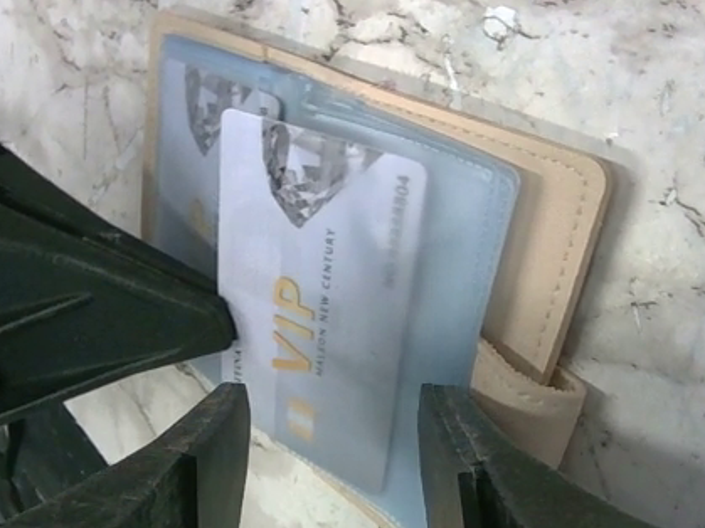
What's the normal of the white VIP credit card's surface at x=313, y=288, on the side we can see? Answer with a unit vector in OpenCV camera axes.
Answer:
(-0.62, 0.27, -0.73)
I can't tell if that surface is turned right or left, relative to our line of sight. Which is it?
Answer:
Left.
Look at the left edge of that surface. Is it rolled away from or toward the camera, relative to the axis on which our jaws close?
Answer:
Away.
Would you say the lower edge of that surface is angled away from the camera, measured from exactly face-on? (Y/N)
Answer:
Y
